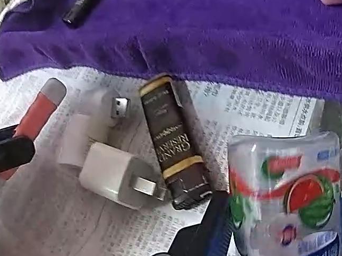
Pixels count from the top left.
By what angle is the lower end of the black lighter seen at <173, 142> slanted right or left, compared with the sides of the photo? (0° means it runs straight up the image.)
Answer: Right by 20°.
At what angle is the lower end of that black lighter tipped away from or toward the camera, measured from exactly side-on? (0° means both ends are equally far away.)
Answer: Toward the camera by 33°.
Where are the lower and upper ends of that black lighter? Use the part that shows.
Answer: <198, 204> and <151, 78>
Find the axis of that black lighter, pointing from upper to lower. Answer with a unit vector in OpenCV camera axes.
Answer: [0.29, 0.78, -0.56]
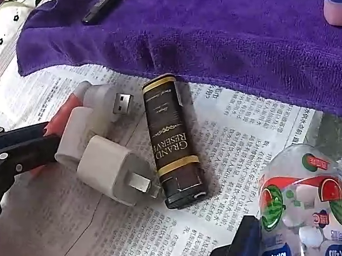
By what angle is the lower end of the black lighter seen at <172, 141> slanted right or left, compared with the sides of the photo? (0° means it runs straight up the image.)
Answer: Right by 14°.
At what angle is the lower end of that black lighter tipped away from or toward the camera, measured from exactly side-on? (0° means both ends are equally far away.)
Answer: Toward the camera by 34°.
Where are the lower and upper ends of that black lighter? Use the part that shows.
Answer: <190, 205> and <158, 76>
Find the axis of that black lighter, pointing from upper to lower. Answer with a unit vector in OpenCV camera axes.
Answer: [0.21, 0.80, -0.57]
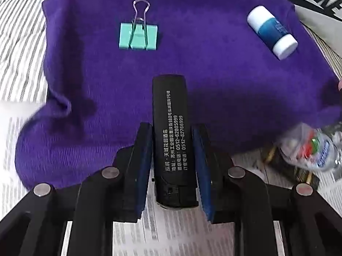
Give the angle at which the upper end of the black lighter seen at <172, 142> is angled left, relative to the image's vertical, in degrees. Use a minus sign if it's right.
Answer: 4
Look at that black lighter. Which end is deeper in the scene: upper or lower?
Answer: The upper end.
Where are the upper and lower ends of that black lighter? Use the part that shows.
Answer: <167, 74> and <178, 209>
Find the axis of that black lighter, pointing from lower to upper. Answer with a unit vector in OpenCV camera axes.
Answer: [-0.07, -0.94, 0.33]
